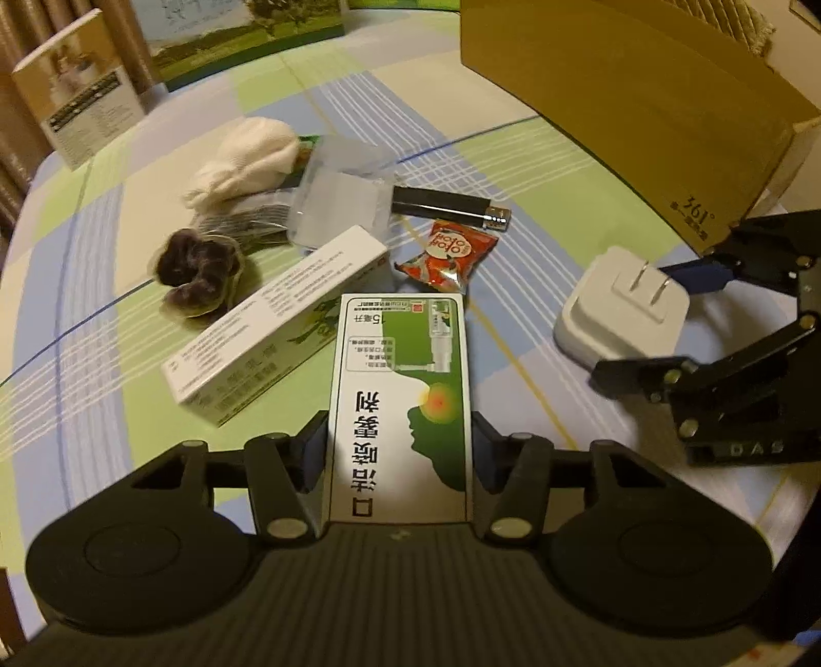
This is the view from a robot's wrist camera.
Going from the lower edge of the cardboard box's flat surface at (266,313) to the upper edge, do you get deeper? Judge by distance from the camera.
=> Yes.
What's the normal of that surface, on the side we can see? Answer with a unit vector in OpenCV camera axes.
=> [-0.03, -0.47, -0.88]
